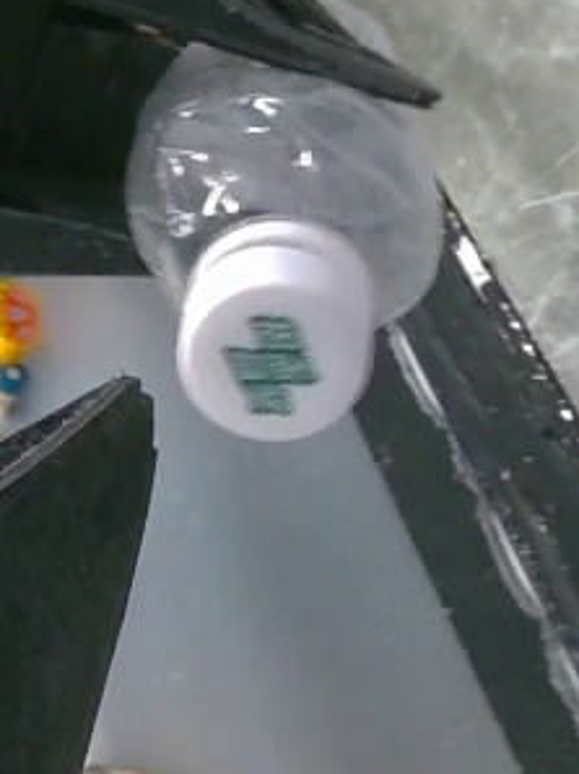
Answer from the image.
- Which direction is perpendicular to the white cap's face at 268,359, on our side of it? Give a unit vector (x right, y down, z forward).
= (-0.02, 0.50, -0.87)
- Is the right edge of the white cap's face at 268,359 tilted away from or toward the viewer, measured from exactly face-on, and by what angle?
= 3 deg toward
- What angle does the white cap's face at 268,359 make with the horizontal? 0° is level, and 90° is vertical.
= 59 deg
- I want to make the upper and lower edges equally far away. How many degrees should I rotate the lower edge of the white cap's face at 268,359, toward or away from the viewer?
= Turn it 28 deg toward the viewer
